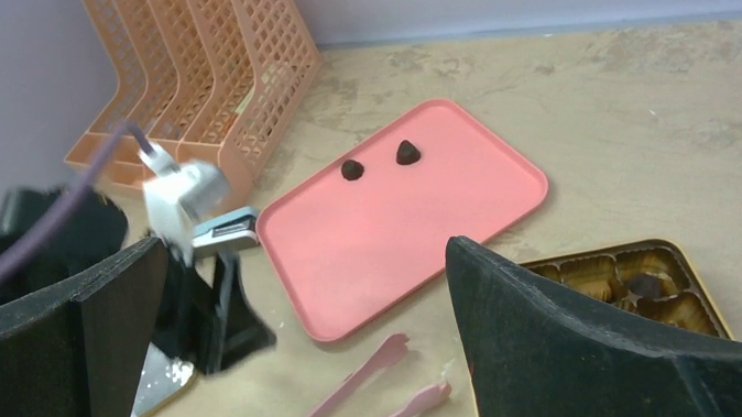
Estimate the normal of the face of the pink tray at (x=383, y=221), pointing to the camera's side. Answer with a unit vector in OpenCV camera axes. [-0.30, -0.54, -0.79]
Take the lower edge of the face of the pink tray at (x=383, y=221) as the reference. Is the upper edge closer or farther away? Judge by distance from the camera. Farther away.
